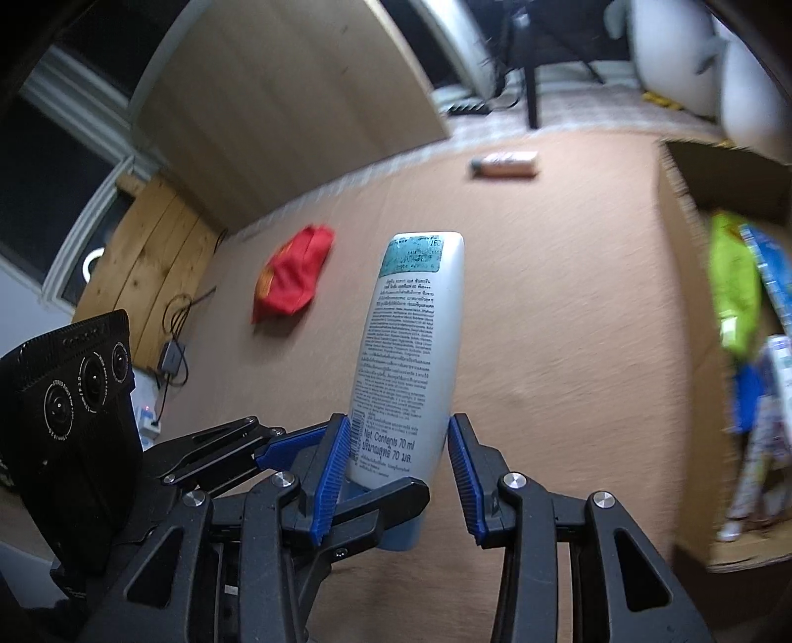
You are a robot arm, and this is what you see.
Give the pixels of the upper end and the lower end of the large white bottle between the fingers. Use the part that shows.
(x=432, y=228) and (x=383, y=504)
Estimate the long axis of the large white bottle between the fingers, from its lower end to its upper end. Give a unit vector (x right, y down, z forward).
(0.18, -0.97, 0.19)
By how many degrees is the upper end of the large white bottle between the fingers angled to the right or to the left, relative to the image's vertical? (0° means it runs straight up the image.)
to the right by 10 deg
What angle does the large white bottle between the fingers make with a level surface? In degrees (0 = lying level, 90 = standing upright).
10 deg
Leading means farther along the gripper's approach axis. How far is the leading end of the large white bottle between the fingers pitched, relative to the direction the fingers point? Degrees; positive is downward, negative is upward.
-68
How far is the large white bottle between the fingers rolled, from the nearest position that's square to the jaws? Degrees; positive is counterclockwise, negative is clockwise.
-11
